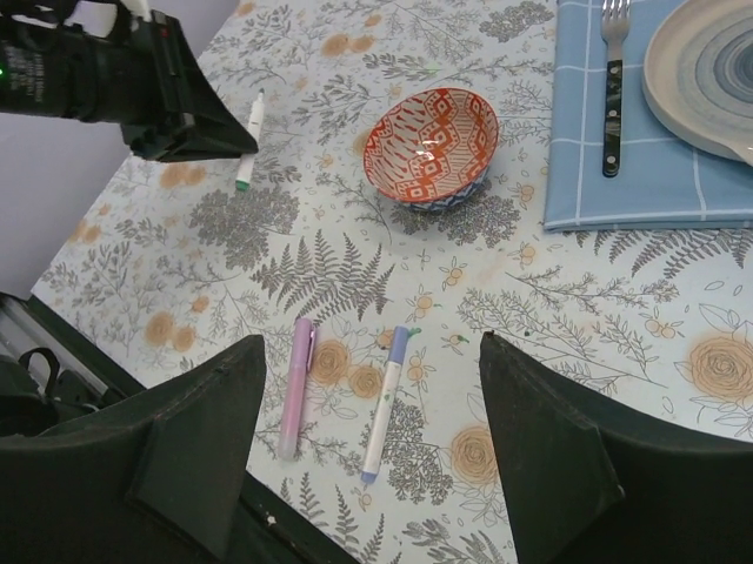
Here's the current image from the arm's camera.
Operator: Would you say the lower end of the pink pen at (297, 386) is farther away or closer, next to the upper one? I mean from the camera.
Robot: Closer.
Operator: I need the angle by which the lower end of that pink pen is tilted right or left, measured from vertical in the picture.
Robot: Left by 9 degrees.
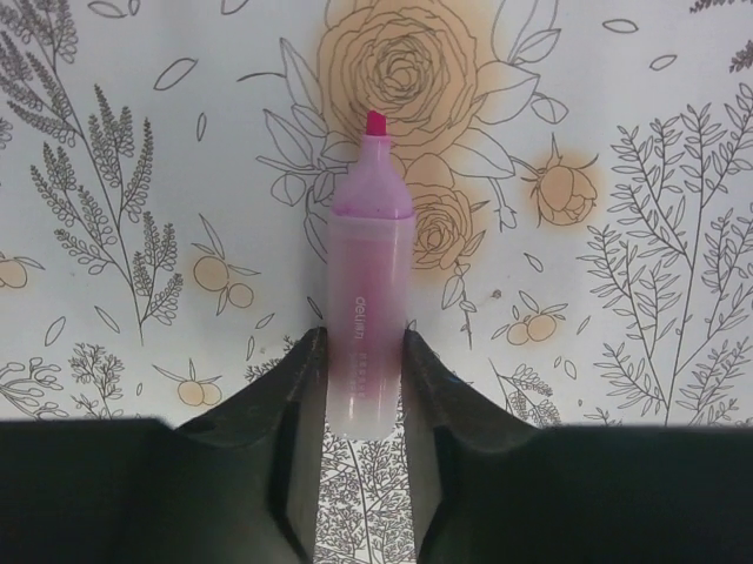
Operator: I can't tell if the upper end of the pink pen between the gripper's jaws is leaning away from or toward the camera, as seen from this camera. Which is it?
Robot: Toward.
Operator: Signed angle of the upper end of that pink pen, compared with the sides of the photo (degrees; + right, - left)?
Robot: 3
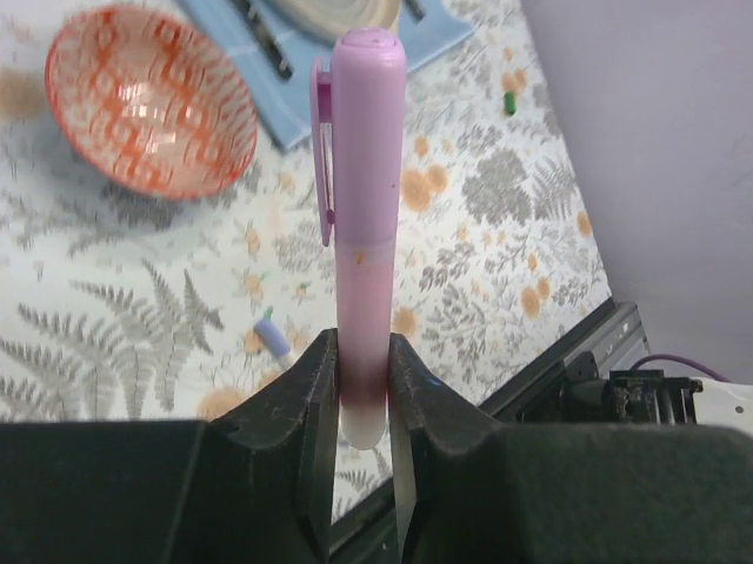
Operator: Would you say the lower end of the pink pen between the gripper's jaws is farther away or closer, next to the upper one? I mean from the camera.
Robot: Farther away.
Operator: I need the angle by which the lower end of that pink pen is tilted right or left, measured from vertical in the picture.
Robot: 0 degrees.
